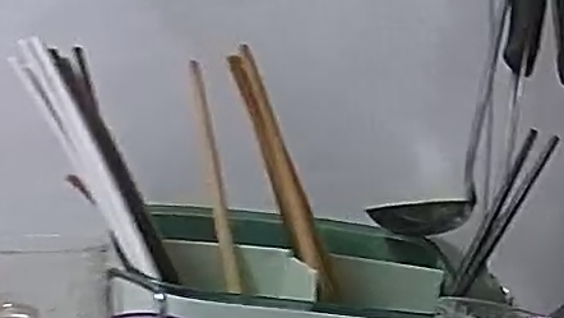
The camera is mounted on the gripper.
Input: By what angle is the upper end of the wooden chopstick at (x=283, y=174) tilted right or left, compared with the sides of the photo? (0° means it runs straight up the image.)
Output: 21 degrees left
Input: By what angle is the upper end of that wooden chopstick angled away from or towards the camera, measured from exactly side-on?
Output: 3 degrees towards
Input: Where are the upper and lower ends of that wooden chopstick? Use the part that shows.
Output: (x=232, y=49) and (x=327, y=302)
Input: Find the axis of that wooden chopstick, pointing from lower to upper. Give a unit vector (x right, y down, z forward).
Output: x=-0.30, y=-0.95, z=-0.03
